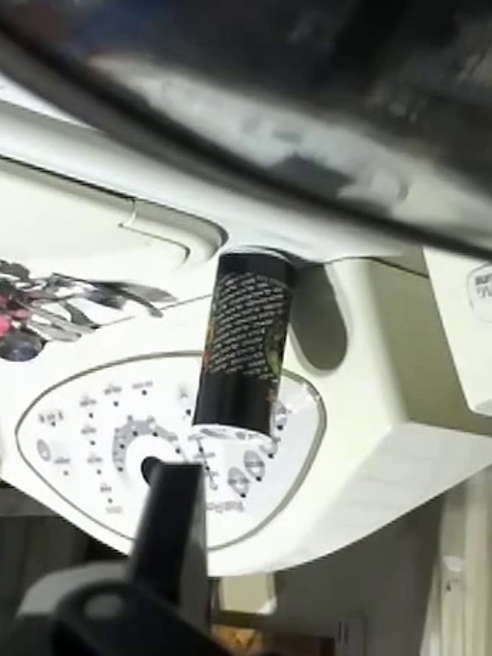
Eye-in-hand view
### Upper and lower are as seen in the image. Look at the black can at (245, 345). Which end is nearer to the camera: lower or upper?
lower

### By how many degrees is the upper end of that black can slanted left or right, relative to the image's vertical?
5° right

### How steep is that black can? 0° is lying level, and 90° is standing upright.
85°

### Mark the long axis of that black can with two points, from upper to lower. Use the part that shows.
(254, 250) and (236, 440)

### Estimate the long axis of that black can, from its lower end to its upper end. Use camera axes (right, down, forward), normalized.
x=0.09, y=-0.94, z=0.34

